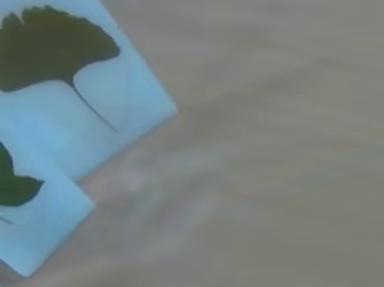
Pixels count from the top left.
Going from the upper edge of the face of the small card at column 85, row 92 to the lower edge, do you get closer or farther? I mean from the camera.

farther

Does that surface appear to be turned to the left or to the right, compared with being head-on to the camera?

right

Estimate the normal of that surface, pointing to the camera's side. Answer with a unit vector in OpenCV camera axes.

x=0.45, y=0.30, z=-0.84

